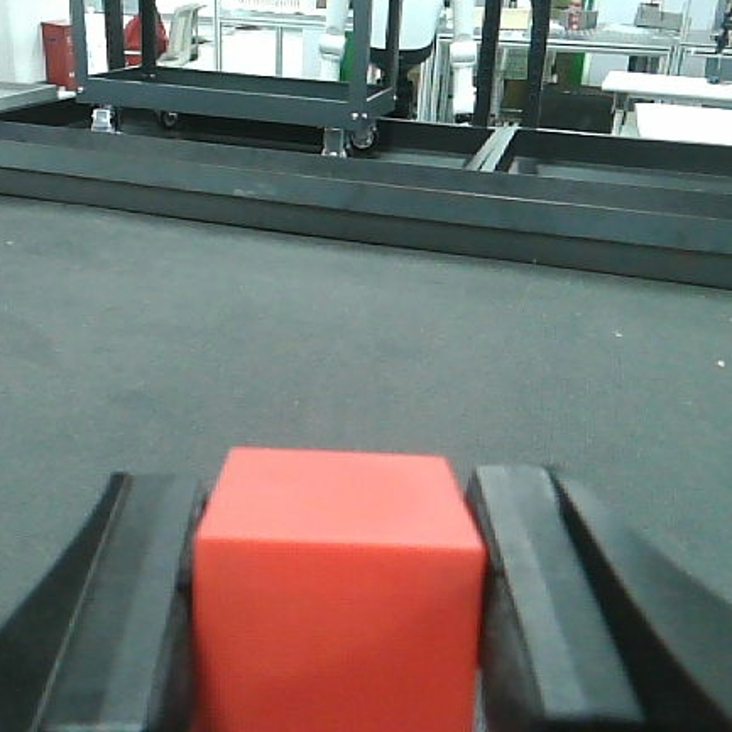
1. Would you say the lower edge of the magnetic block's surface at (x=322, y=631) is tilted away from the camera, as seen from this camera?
Yes.
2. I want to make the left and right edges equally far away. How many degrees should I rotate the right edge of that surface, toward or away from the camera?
Turn it 3 degrees toward the camera.
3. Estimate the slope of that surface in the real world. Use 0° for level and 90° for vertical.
78 degrees.
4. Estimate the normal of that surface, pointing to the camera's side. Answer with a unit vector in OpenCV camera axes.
[0.10, 0.28, -0.96]
